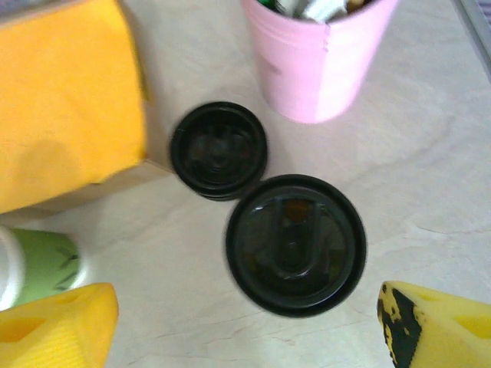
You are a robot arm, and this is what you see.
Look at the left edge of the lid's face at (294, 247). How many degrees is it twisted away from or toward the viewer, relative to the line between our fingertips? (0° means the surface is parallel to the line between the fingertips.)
Away from the viewer by 10°.
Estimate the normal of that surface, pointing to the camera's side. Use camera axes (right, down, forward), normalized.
x=-0.18, y=-0.08, z=-0.98
